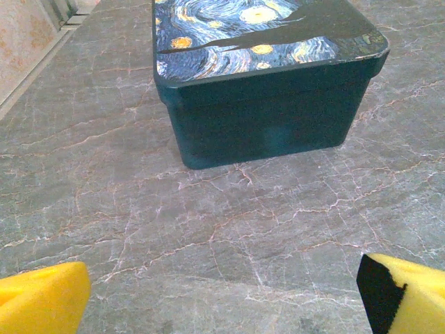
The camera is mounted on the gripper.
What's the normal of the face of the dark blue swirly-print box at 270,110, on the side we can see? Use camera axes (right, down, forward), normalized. (0.16, 0.81, -0.56)
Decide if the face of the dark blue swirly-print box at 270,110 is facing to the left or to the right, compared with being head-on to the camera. right
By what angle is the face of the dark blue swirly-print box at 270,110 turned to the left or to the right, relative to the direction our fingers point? 10 deg right
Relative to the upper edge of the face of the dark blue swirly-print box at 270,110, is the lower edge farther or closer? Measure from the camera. farther
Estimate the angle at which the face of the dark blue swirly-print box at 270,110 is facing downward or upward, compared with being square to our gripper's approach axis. 30 deg down
